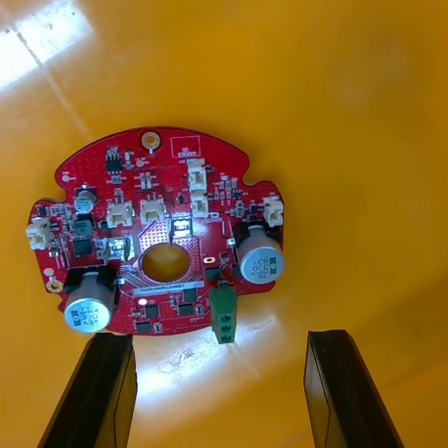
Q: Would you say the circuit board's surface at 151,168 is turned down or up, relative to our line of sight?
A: down
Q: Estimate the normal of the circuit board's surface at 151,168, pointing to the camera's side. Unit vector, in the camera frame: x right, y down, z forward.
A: (0.12, 0.52, -0.84)
